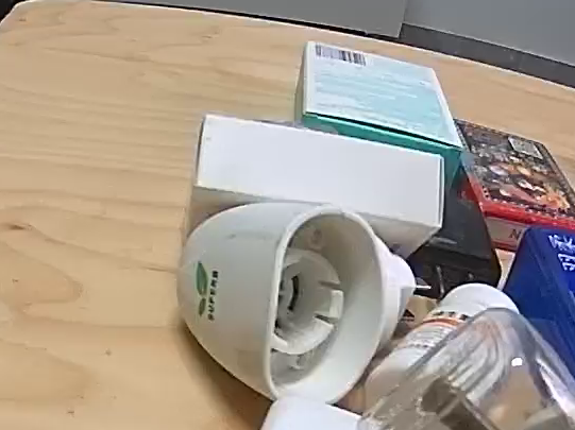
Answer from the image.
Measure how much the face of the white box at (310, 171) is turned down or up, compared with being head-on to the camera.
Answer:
Up by 31°.
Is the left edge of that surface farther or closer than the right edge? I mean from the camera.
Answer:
Closer.
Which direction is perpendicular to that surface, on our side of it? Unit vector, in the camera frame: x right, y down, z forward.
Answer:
x=0.16, y=-0.46, z=-0.87
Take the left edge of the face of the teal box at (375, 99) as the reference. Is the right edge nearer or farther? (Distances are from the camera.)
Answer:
Farther.
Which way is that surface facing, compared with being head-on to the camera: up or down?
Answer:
Up.
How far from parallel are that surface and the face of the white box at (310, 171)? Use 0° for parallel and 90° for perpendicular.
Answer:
30°.
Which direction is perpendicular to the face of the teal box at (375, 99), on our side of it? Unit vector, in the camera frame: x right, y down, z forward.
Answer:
x=0.18, y=-0.84, z=-0.51
